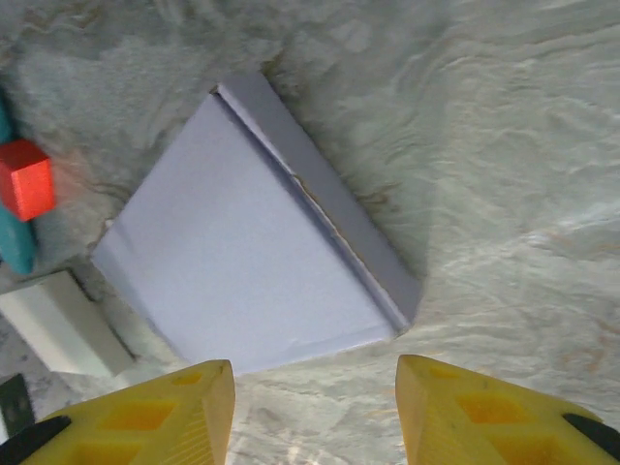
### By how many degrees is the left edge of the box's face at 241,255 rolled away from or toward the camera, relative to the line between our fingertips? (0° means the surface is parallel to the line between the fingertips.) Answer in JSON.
{"direction": "away", "degrees": 29}

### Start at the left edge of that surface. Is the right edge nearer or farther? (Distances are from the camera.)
nearer

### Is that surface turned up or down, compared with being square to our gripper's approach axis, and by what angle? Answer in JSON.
{"direction": "down", "degrees": 8}

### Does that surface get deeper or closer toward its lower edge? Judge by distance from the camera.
deeper

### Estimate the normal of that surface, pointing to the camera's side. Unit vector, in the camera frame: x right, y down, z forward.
[-0.48, 0.48, -0.73]

